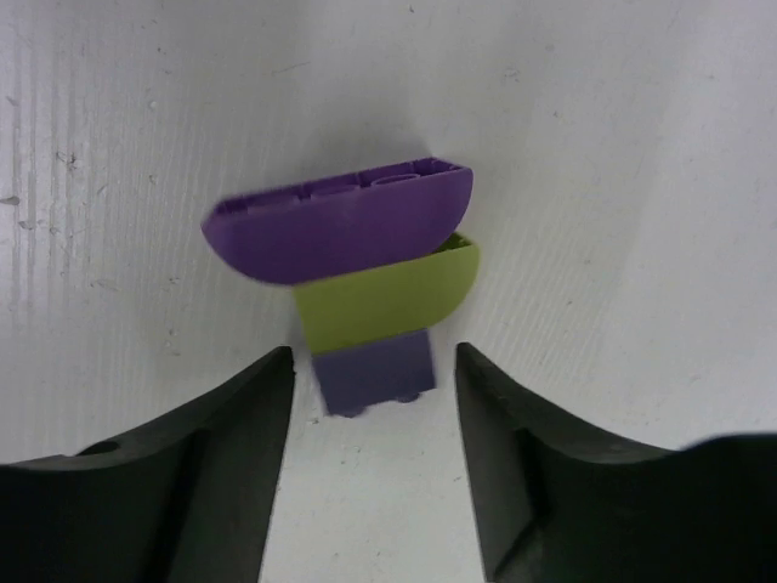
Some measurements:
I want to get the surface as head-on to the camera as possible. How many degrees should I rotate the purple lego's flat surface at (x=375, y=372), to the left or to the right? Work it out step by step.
Normal (right, down, forward): x=0.15, y=0.38, z=-0.91
Result: turn it 9° to the left

